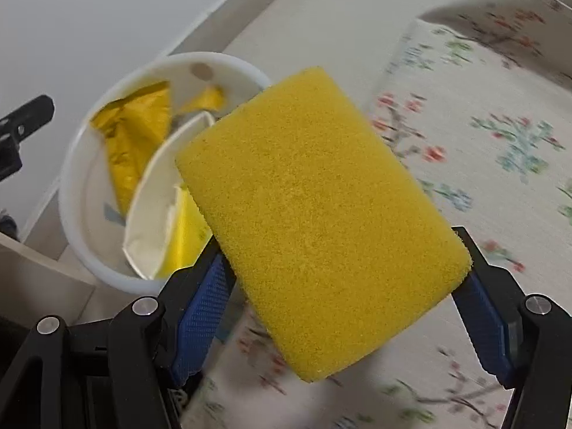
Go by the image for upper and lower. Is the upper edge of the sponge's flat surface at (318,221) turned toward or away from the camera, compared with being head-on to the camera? away
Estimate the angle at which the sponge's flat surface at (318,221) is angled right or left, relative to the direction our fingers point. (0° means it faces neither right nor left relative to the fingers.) 4° left
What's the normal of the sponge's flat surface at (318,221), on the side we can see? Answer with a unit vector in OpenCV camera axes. [-0.19, -0.23, -0.95]
